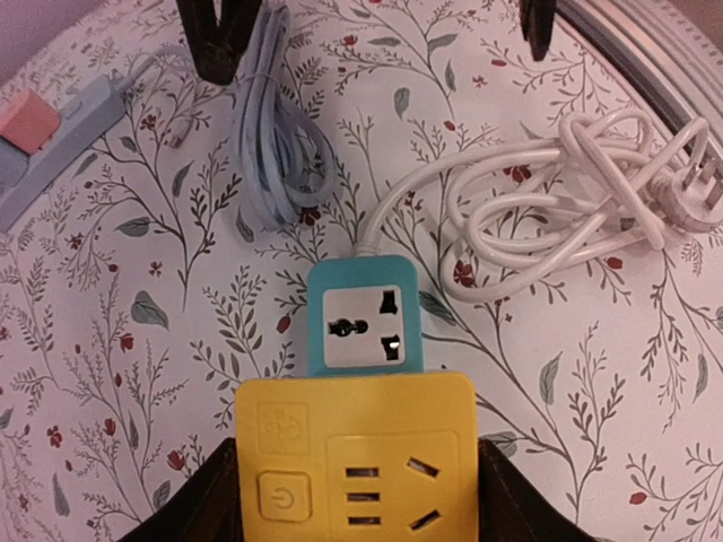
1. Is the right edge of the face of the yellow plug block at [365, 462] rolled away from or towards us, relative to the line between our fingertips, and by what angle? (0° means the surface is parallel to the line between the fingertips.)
towards us by 6°
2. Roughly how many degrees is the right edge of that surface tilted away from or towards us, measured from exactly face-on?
towards us by 5°
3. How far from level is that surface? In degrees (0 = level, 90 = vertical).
2°
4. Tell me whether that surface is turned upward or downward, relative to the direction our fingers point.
upward
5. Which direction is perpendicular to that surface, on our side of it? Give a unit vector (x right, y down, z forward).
[-0.10, -0.24, -0.96]
